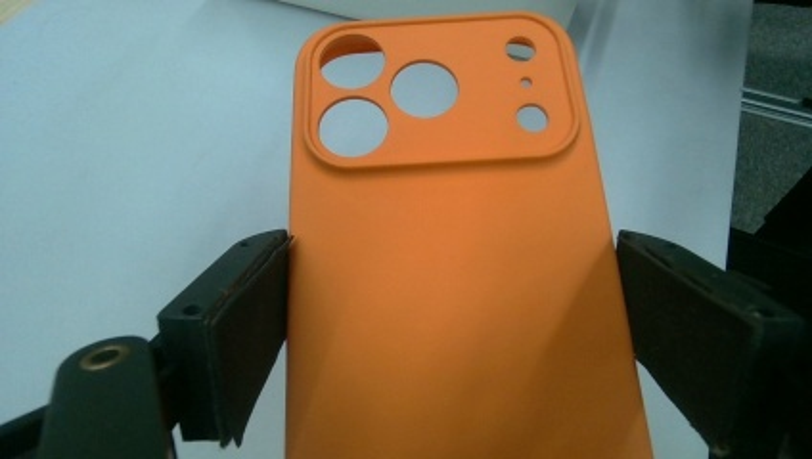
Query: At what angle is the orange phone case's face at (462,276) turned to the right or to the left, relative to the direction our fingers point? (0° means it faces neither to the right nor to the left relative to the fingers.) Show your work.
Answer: Normal (right, down, forward): x=-0.01, y=-0.28, z=-0.96
Fingers: x=0.00, y=-0.30, z=0.95
Result: 1 degree left
